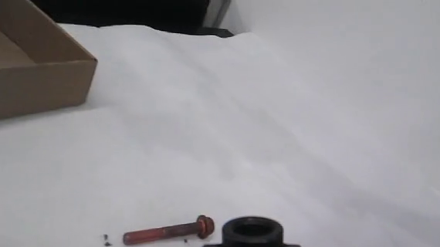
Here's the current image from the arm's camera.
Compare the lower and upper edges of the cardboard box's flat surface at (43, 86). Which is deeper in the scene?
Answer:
Lower.
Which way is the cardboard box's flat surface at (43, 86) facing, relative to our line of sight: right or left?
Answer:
Right.
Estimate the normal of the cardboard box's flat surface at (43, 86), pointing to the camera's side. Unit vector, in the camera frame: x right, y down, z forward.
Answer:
x=0.73, y=0.59, z=-0.35
